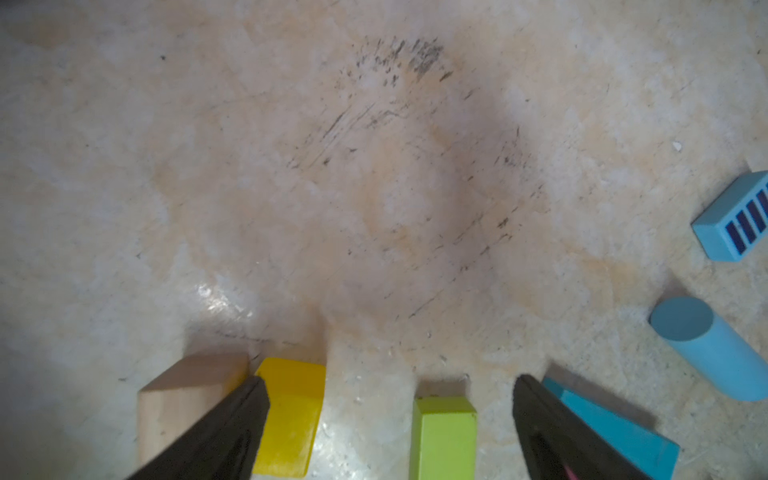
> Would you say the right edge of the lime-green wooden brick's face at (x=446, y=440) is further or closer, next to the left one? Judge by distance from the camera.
Further
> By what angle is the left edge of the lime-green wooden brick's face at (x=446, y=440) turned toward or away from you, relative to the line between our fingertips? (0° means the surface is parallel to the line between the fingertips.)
Toward me by 10 degrees
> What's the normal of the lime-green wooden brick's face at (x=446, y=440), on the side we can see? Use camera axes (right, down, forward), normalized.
(0.17, -0.02, -0.99)
